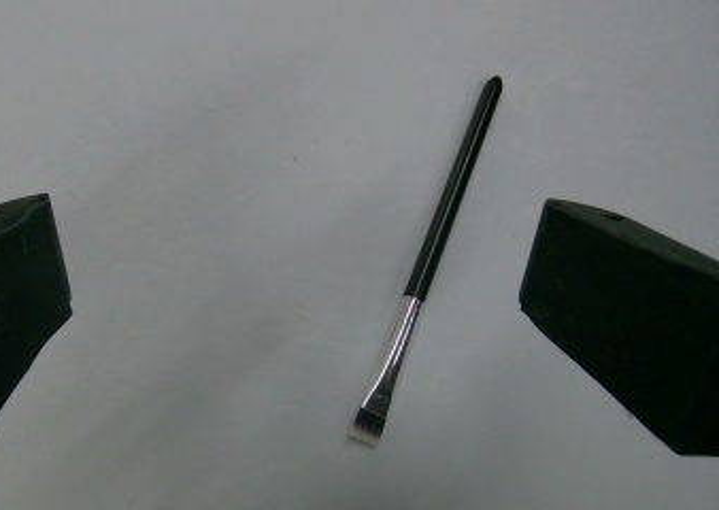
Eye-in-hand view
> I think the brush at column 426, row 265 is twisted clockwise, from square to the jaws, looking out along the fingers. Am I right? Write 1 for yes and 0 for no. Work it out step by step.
Ends: upper column 495, row 76; lower column 361, row 441
Axis, lower to upper (right, down, forward): [0.35, -0.87, 0.34]
Fingers: [-0.18, -0.30, 0.94]
Result: 1
